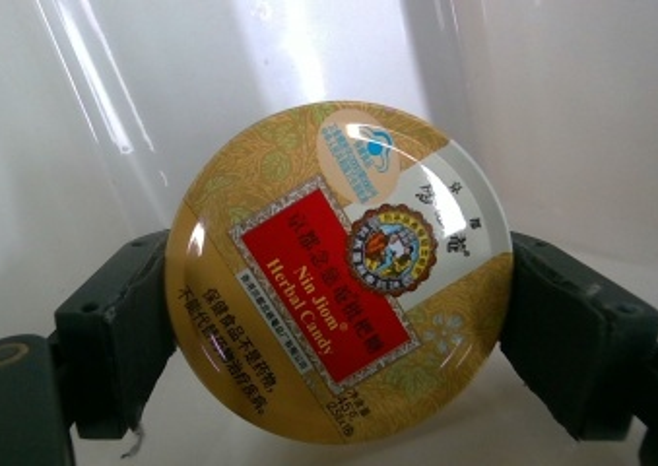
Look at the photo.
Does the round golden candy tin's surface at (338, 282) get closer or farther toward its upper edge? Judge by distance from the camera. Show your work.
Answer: Normal (right, down, forward): [0.12, 0.19, -0.97]
Result: closer
